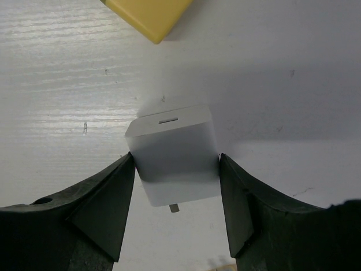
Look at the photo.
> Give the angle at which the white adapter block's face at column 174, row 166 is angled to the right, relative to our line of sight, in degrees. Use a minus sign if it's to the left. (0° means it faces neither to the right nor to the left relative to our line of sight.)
-3
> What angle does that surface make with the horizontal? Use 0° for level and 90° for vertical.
2°.
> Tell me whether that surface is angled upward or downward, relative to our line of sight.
Downward.
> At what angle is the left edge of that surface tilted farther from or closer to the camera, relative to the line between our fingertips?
1° closer to the camera.
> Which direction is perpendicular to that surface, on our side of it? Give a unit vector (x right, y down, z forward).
(-0.02, 0.46, -0.89)
